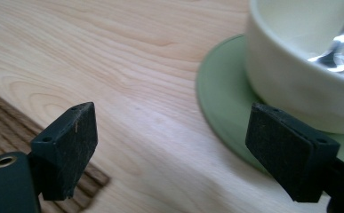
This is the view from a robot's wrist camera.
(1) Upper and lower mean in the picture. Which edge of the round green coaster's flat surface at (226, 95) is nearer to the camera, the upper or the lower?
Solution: The lower edge
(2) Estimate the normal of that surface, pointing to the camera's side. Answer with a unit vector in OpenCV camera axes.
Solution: x=0.00, y=-0.57, z=-0.82
